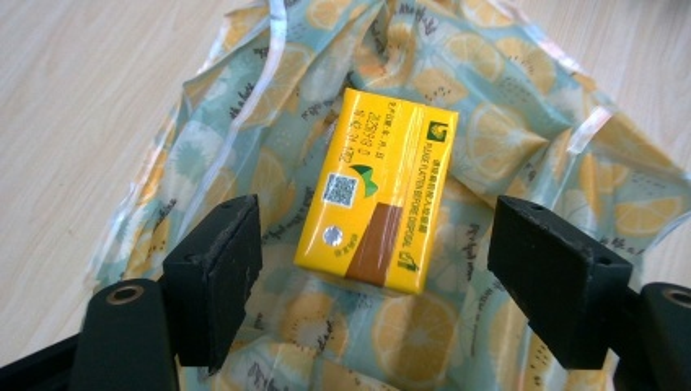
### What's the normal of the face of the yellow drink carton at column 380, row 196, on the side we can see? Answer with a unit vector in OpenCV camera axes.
[0.01, -0.29, -0.96]

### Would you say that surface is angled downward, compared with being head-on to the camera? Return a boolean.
false

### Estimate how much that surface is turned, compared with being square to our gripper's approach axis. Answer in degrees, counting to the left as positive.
0

